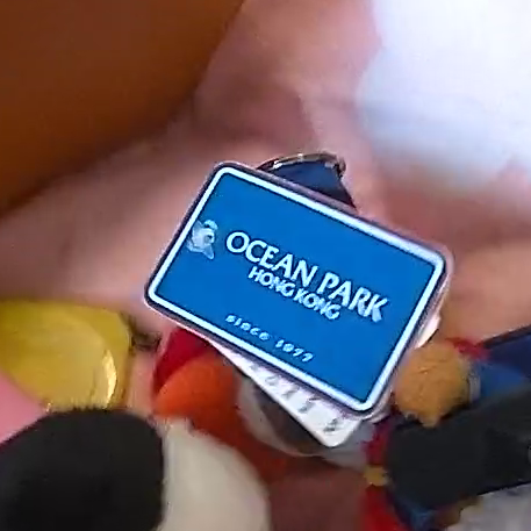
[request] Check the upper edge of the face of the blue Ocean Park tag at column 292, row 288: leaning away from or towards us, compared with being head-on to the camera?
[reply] Away from us
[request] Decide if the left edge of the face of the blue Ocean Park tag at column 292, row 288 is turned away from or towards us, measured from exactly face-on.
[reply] Away from us
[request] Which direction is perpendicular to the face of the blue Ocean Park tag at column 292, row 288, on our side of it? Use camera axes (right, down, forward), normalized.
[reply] x=-0.34, y=-0.30, z=-0.89
